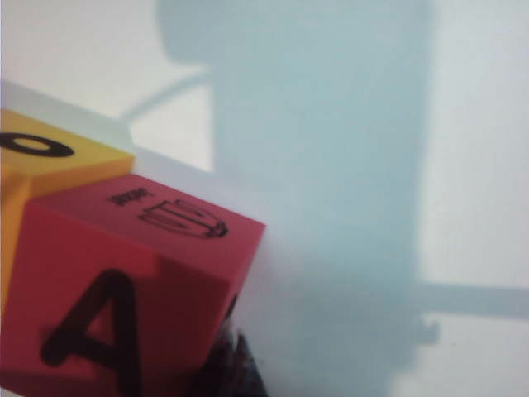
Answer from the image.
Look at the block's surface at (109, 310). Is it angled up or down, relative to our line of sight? Down
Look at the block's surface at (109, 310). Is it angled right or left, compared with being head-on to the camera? Left
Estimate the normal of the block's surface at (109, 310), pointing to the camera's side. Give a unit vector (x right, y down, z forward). [-0.11, 0.15, -0.98]
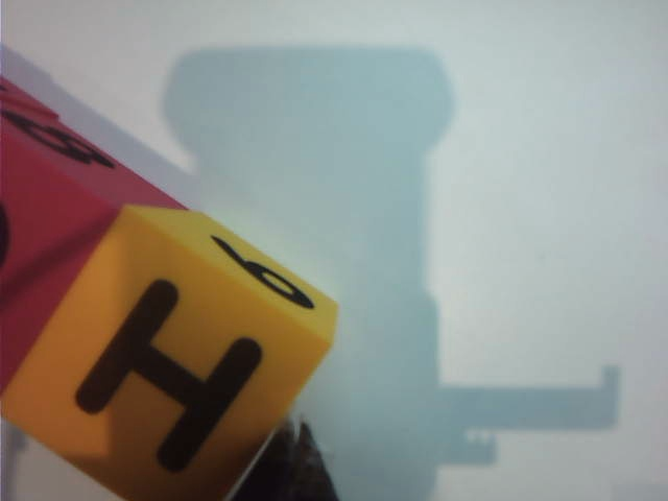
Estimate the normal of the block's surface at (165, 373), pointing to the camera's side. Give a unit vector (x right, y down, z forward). [-0.01, 0.06, -1.00]
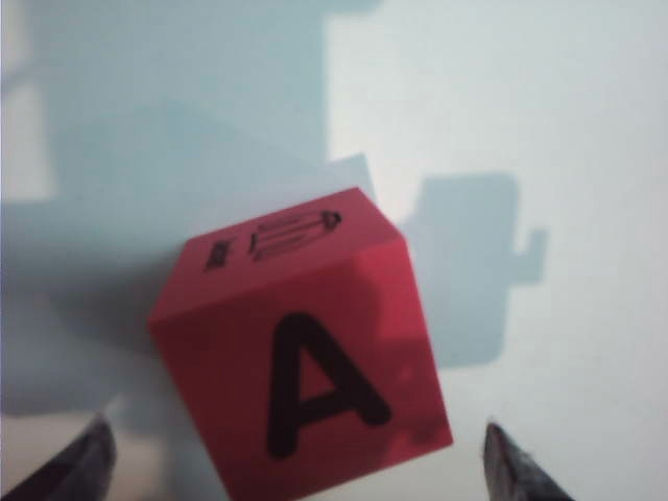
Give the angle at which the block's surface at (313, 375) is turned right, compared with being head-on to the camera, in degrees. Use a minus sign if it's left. 8
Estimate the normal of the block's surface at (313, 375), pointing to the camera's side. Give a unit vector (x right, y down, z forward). [0.15, 0.31, -0.94]
